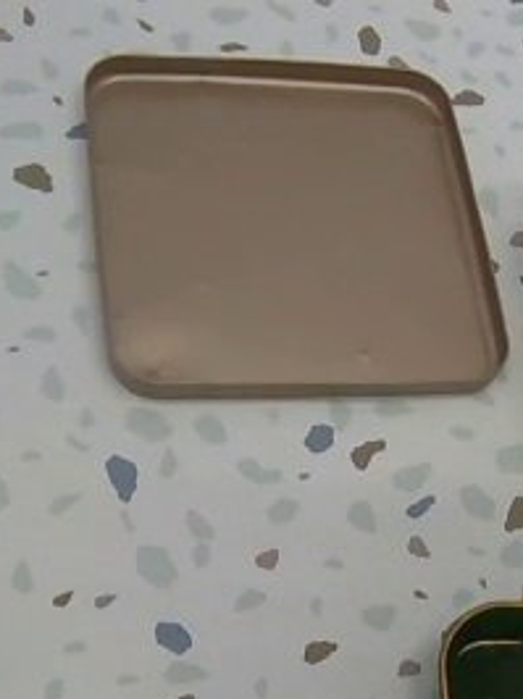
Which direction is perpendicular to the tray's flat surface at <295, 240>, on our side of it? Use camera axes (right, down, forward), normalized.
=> x=0.17, y=-0.56, z=-0.81
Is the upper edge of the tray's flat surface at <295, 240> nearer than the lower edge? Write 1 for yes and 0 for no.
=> 0
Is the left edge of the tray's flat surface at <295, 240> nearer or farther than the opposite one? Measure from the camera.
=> nearer
